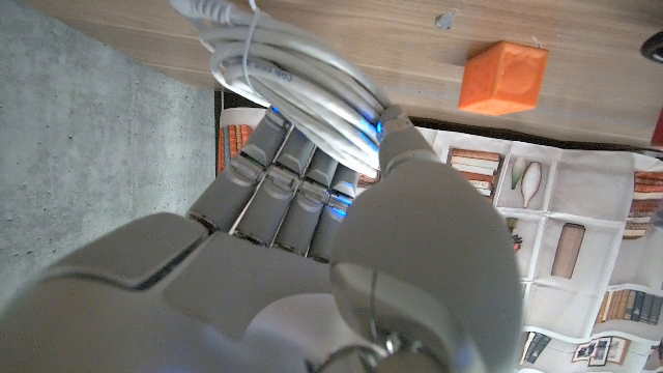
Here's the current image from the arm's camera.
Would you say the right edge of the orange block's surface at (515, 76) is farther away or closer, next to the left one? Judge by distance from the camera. farther away
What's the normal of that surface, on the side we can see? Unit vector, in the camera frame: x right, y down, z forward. x=0.11, y=0.14, z=-0.98
